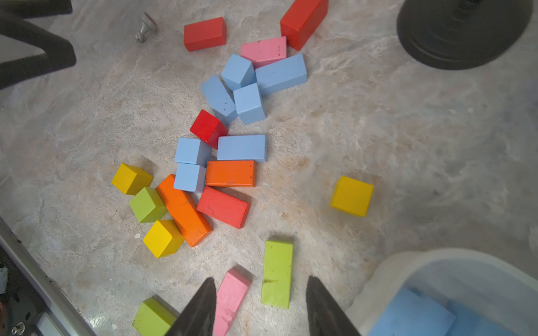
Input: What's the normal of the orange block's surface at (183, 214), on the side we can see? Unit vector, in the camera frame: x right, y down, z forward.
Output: [-0.20, -0.20, -0.96]
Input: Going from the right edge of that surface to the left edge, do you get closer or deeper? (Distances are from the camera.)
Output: Deeper
